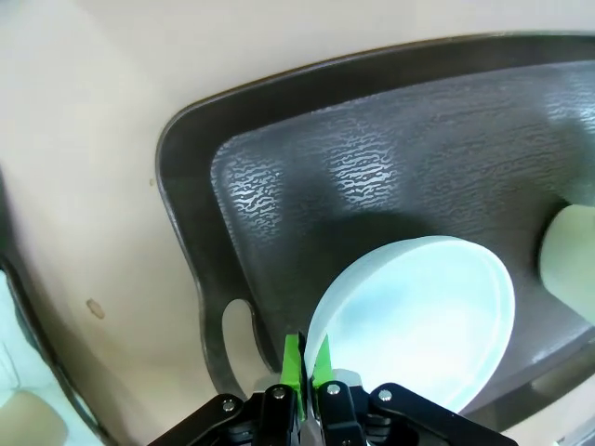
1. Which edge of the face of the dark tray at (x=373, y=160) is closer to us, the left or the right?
Left.
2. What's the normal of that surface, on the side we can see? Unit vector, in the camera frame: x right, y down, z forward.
[0.13, 0.26, -0.96]
